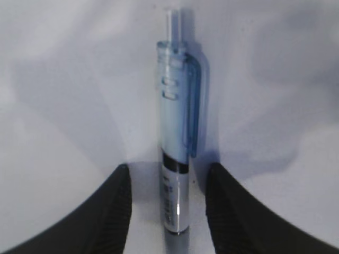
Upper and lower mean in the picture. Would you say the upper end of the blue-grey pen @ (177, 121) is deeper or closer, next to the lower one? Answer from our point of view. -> Closer
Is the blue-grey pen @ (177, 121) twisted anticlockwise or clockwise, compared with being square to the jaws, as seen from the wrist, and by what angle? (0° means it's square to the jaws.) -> 1° anticlockwise
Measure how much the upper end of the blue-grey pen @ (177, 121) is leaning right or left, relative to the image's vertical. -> 0°
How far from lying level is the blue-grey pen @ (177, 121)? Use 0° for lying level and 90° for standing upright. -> 5°
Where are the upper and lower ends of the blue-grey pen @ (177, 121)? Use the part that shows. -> (177, 9) and (177, 234)
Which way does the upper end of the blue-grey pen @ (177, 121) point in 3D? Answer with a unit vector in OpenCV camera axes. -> [-0.01, -0.93, -0.36]
